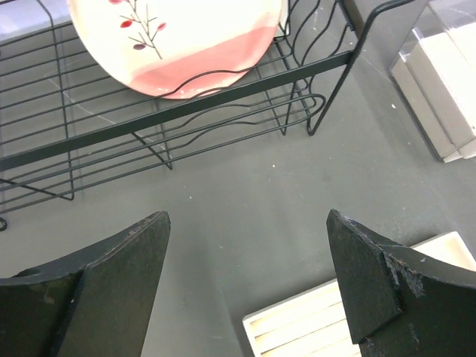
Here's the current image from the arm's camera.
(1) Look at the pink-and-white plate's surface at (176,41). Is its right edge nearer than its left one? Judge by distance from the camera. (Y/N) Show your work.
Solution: Normal (right, down, forward): x=0.26, y=0.80, z=-0.54
Result: N
